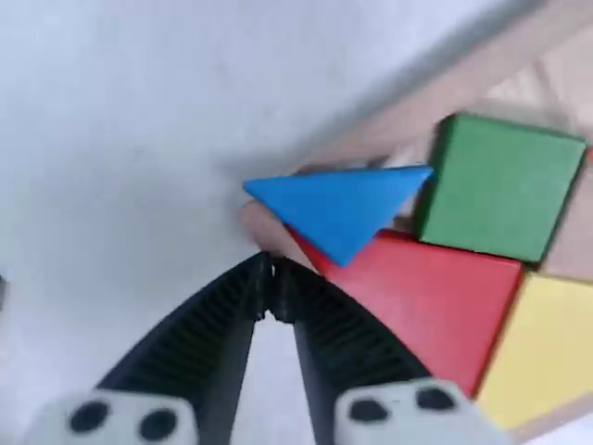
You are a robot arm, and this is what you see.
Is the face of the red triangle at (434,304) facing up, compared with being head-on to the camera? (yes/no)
no
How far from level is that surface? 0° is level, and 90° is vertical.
2 degrees
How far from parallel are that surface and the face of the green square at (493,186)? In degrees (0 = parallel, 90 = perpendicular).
3 degrees
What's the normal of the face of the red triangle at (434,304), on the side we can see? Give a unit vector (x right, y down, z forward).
(-0.06, 0.30, -0.95)
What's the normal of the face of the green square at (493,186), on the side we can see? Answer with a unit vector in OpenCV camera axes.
(-0.05, 0.25, -0.97)
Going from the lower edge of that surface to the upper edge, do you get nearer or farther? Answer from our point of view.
nearer
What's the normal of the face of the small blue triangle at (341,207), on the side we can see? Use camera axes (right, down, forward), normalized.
(-0.03, 0.33, -0.95)
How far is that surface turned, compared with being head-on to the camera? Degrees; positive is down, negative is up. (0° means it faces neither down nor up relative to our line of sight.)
17
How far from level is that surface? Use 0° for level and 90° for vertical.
3 degrees
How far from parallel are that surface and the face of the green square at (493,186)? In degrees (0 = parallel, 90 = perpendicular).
5 degrees
